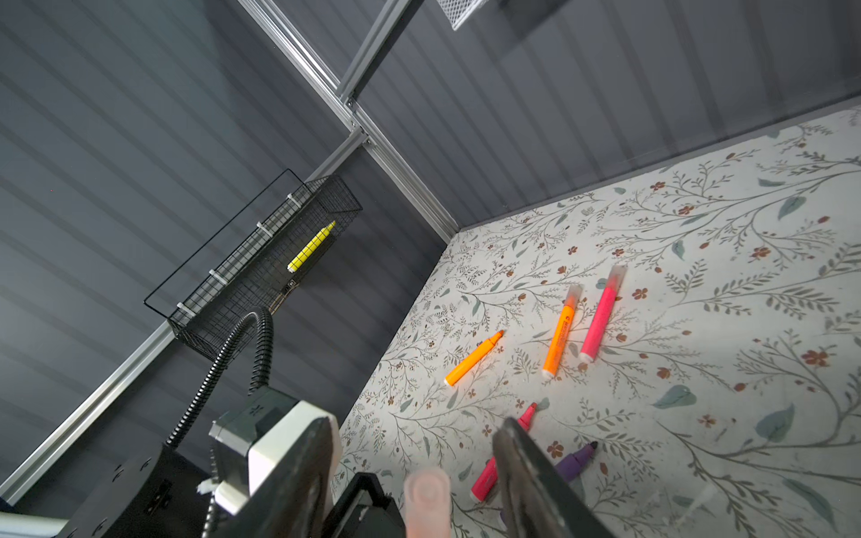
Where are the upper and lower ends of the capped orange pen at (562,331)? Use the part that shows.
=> (576,284) and (547,378)
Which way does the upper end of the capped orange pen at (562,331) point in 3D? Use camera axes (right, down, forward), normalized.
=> [0.48, -0.75, 0.46]
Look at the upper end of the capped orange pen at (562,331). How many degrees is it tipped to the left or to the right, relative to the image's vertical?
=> 17 deg right
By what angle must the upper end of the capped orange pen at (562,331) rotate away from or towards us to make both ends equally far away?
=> turn it 29 deg towards us
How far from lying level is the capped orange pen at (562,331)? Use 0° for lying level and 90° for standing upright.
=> 0 deg
